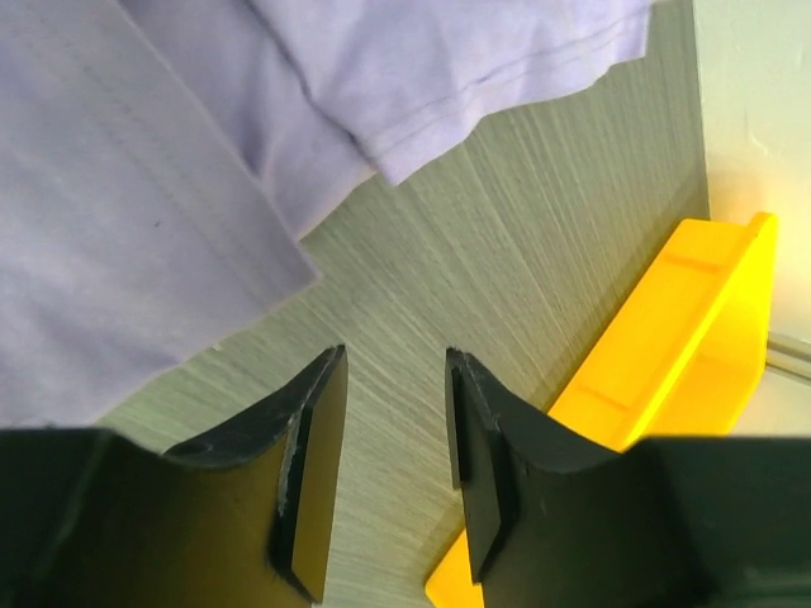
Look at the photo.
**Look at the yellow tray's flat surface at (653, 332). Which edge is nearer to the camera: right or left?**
the right edge

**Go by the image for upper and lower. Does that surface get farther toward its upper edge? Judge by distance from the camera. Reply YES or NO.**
YES

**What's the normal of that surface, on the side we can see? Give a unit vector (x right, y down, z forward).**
x=-0.59, y=-0.63, z=-0.51

